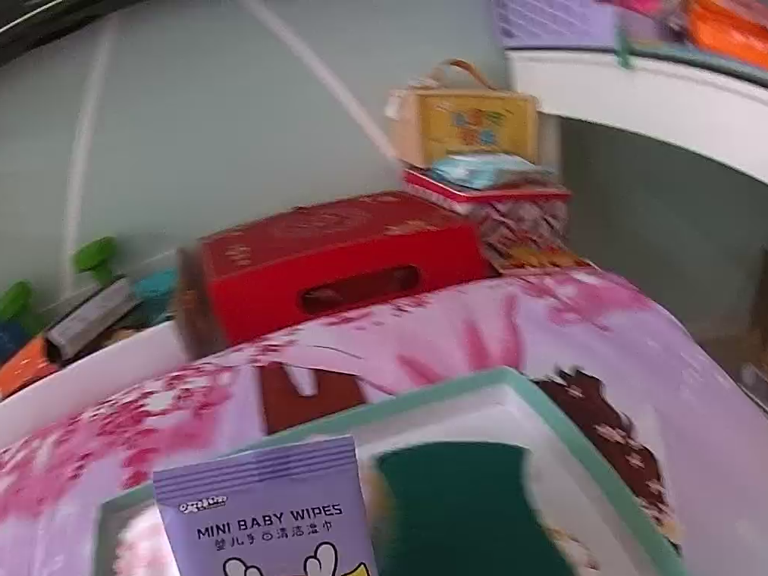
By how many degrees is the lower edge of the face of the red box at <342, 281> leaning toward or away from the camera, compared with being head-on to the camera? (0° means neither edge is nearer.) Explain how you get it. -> Normal (right, down, forward): x=0.32, y=0.02, z=-0.95
Result: 0°
